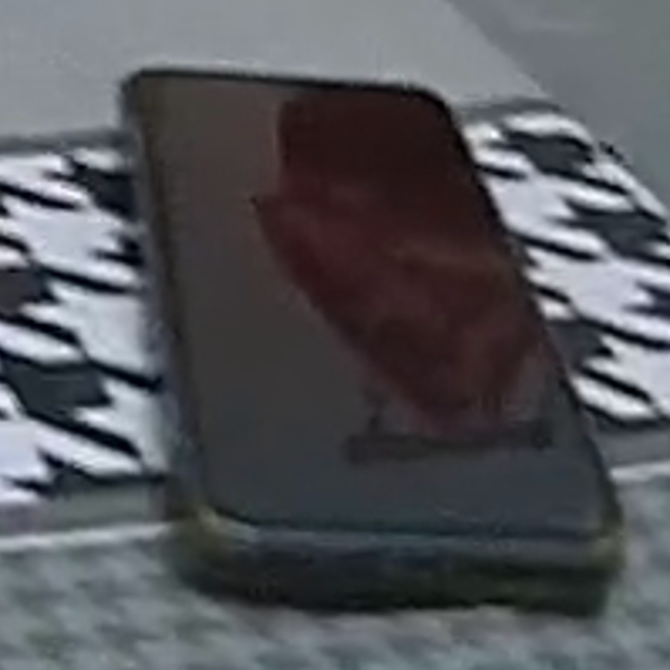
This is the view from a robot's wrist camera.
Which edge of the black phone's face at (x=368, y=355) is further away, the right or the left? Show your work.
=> Normal (right, down, forward): x=0.17, y=-0.83, z=-0.53
Result: right
